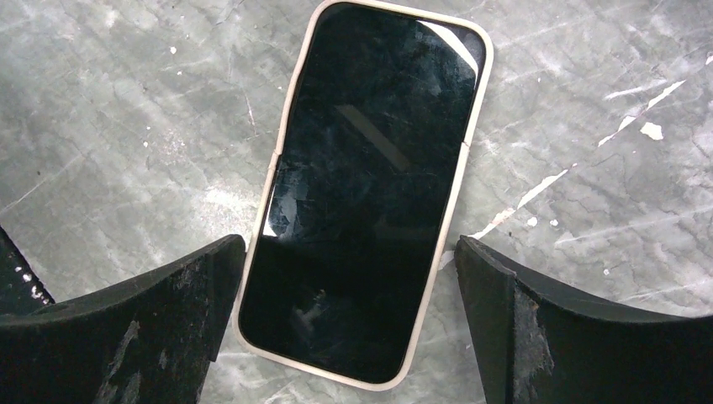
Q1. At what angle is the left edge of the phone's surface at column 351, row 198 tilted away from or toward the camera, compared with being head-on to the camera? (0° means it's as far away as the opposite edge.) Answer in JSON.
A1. {"direction": "away", "degrees": 7}

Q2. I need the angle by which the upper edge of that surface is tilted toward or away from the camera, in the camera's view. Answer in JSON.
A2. {"direction": "none", "degrees": 0}

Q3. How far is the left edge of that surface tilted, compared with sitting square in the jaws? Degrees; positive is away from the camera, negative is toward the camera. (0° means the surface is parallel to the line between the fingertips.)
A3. 5

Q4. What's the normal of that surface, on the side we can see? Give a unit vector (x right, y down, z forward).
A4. (-0.11, 0.01, -0.99)

